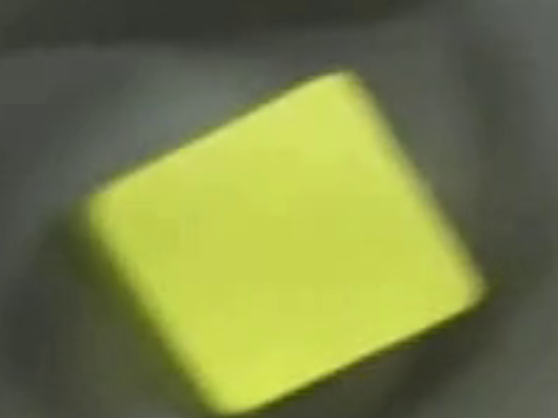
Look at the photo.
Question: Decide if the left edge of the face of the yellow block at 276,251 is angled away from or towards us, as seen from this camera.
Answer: Towards

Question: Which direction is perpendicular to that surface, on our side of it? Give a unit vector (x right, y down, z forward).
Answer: [0.20, -0.03, -0.98]

